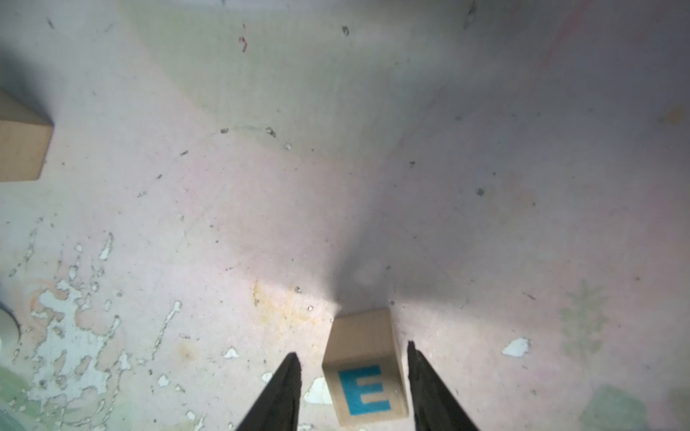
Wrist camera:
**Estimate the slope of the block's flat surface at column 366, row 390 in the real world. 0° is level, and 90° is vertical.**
2 deg.

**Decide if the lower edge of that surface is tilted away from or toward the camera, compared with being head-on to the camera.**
Away from the camera.

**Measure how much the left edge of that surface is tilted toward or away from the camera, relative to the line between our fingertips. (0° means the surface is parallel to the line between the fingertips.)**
Away from the camera by 5 deg.

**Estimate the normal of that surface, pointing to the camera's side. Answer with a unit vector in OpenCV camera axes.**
(-0.09, 0.17, -0.98)

